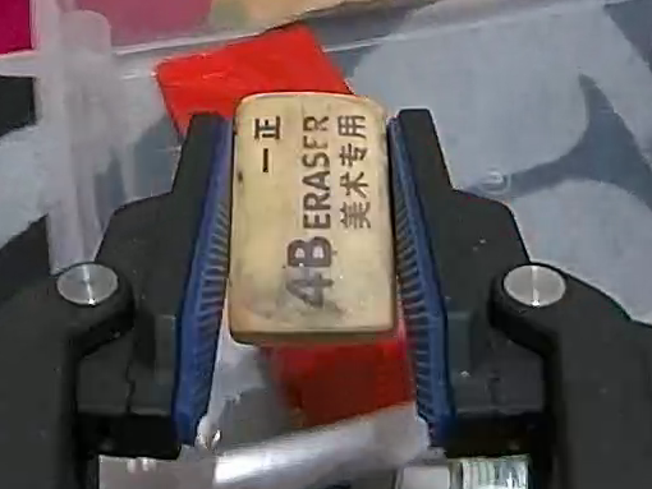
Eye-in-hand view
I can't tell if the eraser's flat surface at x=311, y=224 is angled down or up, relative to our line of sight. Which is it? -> Up.
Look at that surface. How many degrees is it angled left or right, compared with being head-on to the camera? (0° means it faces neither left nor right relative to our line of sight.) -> 0 degrees.
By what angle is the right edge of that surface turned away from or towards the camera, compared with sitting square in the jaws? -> 0 degrees.
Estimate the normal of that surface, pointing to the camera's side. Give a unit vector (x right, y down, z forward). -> (0.02, -0.27, -0.96)
